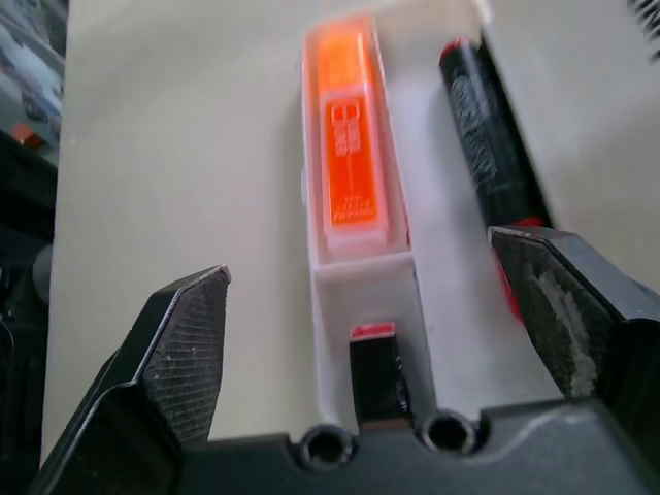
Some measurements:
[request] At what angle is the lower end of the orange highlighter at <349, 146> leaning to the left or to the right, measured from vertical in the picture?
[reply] Right by 5°.
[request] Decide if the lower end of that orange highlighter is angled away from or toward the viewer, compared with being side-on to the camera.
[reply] Toward.
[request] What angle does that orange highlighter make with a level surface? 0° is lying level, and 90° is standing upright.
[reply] 3°.
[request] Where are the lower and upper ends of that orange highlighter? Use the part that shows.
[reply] <358, 254> and <338, 27>
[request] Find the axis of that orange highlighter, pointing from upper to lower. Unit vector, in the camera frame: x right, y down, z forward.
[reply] (0.05, 0.93, -0.37)
